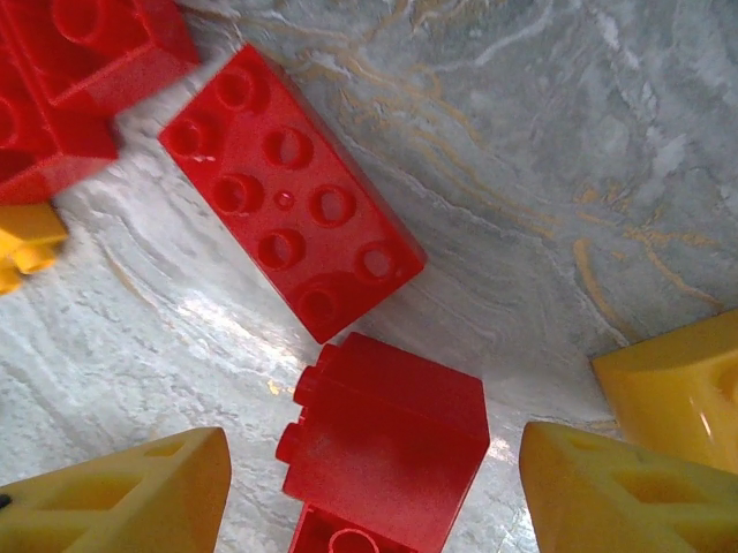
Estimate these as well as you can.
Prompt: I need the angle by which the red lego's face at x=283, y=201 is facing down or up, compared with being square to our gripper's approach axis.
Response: 15 deg up

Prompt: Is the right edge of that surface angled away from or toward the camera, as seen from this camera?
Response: toward

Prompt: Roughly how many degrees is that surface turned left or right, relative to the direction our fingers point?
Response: 11 deg left

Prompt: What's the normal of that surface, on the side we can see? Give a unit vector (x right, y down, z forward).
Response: x=-0.18, y=0.18, z=-0.97

